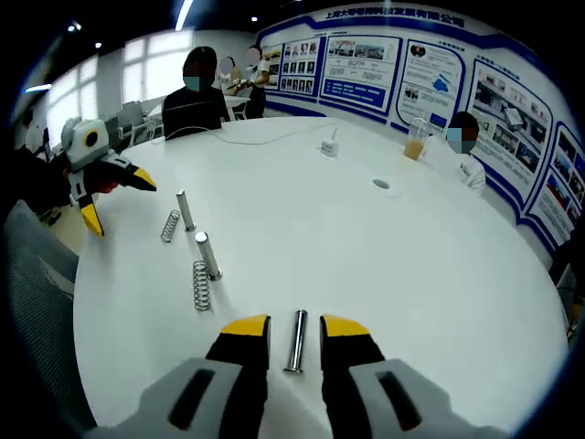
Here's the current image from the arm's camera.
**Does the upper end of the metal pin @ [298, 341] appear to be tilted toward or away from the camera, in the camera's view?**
away

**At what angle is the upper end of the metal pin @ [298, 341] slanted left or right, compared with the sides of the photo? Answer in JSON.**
{"direction": "right", "degrees": 8}

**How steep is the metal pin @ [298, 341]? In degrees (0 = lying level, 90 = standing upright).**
0°

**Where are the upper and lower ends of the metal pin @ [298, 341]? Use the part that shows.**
[302, 309] and [293, 372]

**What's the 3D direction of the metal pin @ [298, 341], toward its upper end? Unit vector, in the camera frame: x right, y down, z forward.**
(0.14, -0.62, 0.77)

